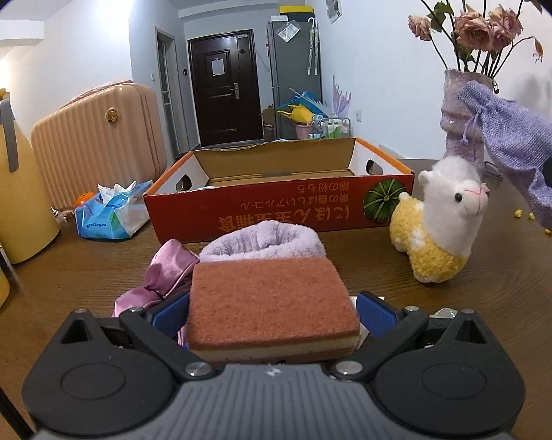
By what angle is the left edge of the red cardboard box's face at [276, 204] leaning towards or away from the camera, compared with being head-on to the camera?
Towards the camera by 3°.
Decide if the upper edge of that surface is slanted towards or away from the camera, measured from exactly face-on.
Towards the camera.
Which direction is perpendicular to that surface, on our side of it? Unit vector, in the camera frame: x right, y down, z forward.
(0.04, 0.51, -0.86)
